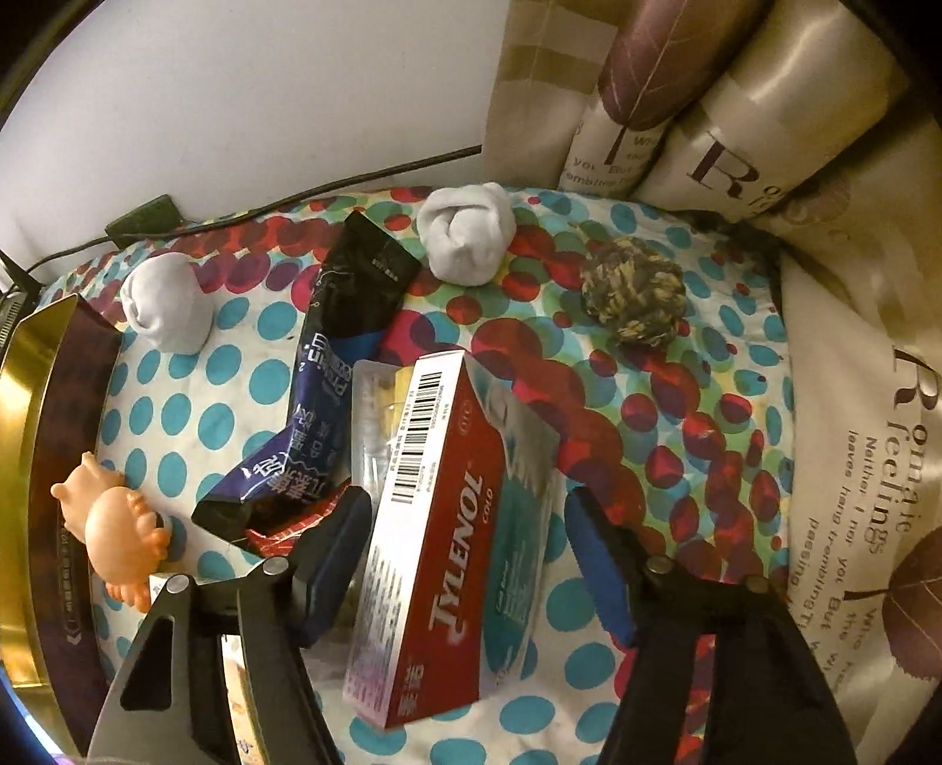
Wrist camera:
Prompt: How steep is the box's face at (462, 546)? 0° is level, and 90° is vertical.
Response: 53 degrees

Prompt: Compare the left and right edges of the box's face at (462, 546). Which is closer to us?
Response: the left edge

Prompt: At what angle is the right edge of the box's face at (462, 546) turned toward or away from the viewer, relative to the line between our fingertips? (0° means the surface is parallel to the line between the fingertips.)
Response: away from the viewer by 54 degrees

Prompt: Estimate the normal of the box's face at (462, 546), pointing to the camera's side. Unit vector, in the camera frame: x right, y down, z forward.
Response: (0.81, -0.10, -0.58)

